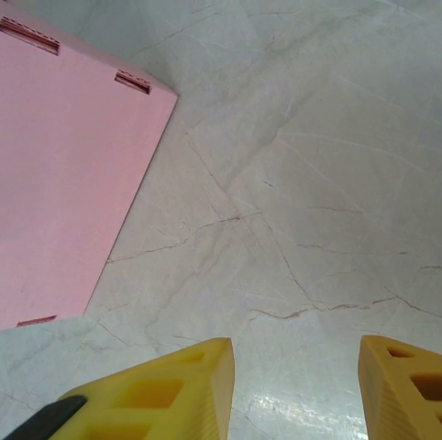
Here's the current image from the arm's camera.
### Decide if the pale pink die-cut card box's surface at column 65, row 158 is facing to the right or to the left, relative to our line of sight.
to the right

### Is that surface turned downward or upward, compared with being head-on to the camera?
downward

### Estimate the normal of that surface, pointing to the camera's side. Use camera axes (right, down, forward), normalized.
x=0.70, y=0.52, z=-0.49

